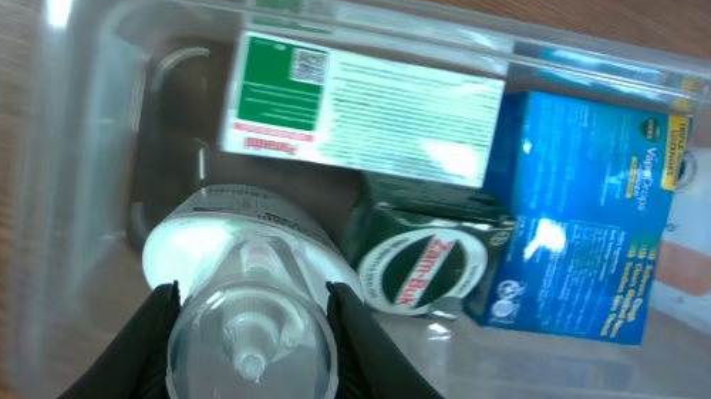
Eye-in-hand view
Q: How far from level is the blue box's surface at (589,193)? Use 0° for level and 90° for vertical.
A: 5°
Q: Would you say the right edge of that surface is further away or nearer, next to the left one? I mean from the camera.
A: further away
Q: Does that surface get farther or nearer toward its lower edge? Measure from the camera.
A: farther
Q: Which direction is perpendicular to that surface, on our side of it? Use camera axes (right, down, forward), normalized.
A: x=0.24, y=0.18, z=-0.96
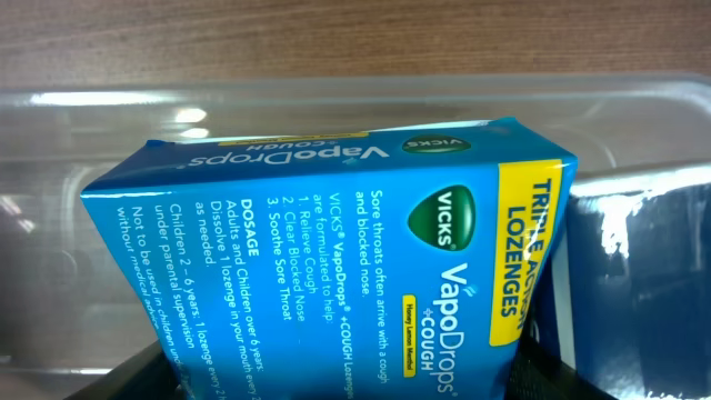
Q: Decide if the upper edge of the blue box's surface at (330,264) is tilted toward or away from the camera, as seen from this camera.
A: toward the camera
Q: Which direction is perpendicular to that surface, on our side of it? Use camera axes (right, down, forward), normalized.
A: x=0.00, y=0.41, z=-0.91
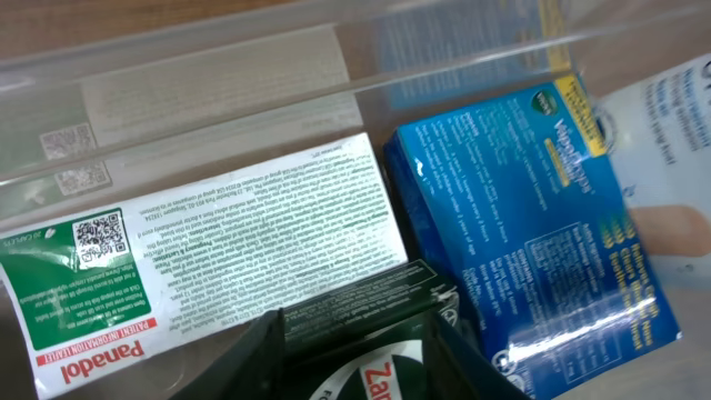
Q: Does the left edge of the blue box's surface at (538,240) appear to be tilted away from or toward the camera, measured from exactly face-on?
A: toward the camera
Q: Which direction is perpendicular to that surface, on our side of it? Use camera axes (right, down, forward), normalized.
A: x=0.16, y=-0.12, z=-0.98
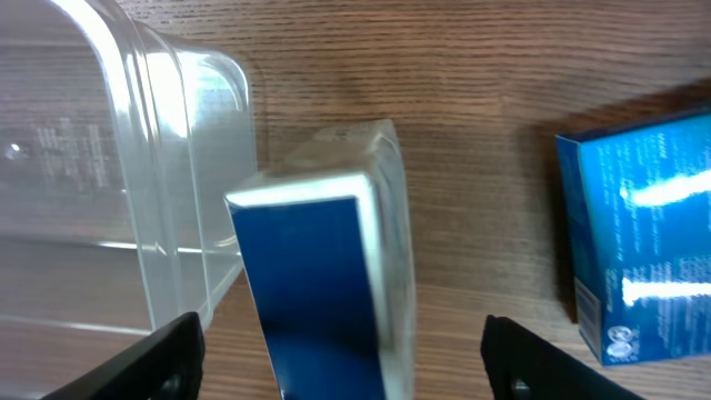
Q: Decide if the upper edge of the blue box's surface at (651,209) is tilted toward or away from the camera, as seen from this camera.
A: toward the camera
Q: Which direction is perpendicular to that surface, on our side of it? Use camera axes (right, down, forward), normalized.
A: x=-0.17, y=0.27, z=-0.95
